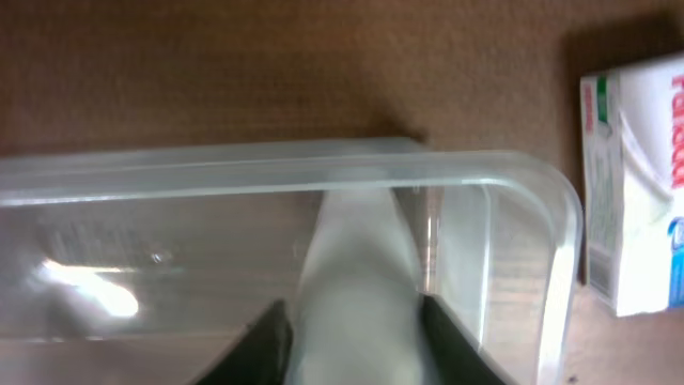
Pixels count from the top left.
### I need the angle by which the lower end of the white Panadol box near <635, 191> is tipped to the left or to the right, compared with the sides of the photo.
1 degree right

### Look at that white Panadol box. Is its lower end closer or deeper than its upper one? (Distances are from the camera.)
deeper

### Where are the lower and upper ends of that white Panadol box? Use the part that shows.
<637, 319> and <633, 64>

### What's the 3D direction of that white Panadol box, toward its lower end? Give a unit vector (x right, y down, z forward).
[0.26, 0.92, 0.30]

